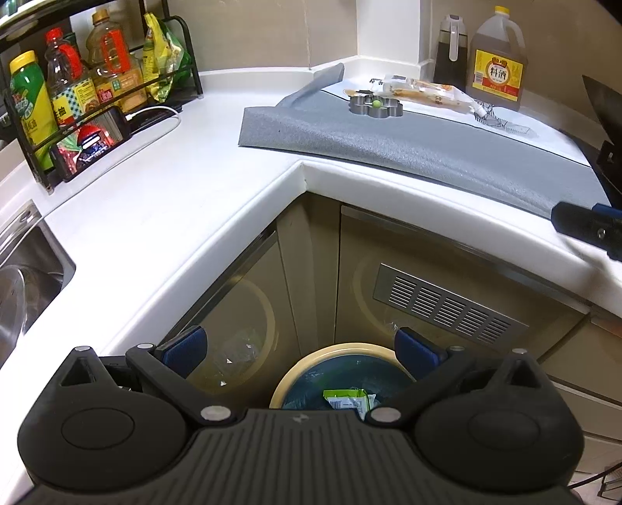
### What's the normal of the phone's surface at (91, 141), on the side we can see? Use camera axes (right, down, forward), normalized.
(0.79, 0.11, -0.60)

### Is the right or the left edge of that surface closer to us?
The left edge

